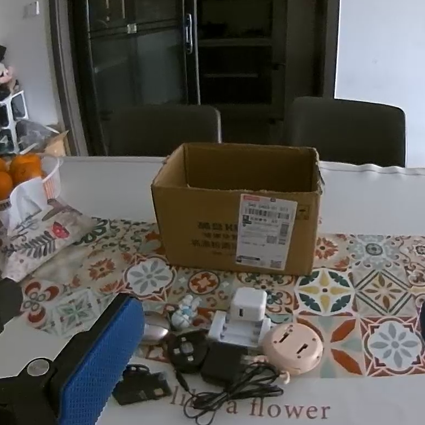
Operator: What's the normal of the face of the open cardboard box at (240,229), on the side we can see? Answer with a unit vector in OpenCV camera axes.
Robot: [-0.22, 0.58, -0.78]
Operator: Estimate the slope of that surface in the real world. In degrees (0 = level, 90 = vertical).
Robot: 89°
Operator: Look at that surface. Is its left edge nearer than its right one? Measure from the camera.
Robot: No
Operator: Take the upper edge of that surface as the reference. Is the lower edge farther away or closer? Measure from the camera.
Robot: Farther away
